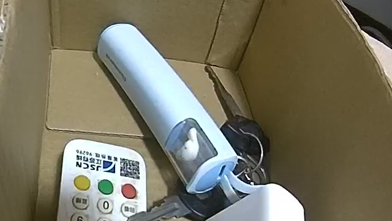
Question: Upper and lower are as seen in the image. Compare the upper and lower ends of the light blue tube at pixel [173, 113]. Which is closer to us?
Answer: lower

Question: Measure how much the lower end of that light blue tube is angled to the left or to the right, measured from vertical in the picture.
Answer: 35 degrees right

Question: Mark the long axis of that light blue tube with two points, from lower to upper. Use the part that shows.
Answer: [230, 205] and [106, 28]

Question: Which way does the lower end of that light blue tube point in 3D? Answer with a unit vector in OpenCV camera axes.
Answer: x=0.54, y=0.71, z=-0.46

